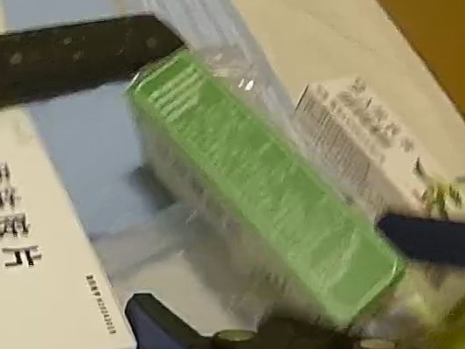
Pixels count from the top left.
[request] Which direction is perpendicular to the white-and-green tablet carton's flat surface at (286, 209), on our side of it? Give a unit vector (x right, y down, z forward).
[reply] (0.10, -0.49, -0.87)
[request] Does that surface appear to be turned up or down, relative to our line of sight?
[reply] Up
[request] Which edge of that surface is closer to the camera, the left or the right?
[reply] Left
